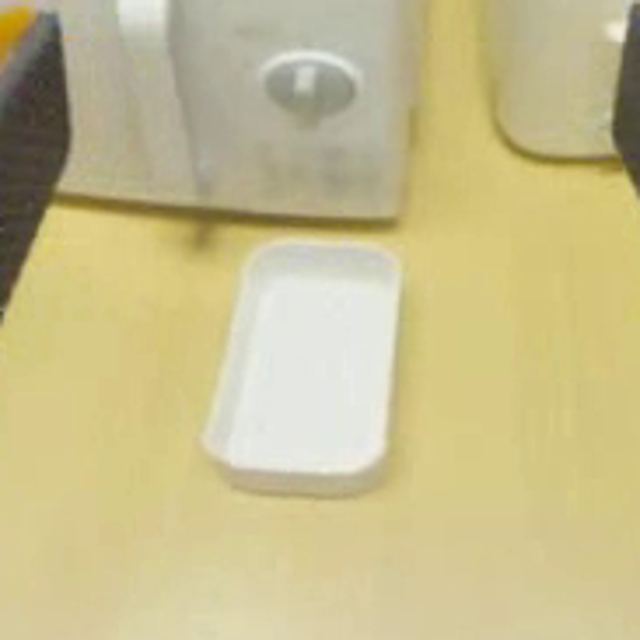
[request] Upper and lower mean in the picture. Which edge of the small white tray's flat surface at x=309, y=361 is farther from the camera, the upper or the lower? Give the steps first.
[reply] Normal (right, down, forward): [-0.05, -0.51, -0.86]
Result: Upper
